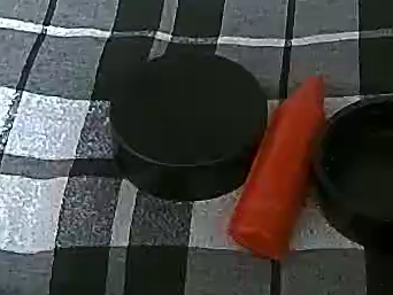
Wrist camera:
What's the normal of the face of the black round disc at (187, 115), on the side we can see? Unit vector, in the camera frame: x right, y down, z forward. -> (-0.05, -0.69, -0.73)
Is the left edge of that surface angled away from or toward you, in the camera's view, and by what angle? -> Away from me by 5°
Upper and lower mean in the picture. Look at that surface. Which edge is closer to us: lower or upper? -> The lower edge
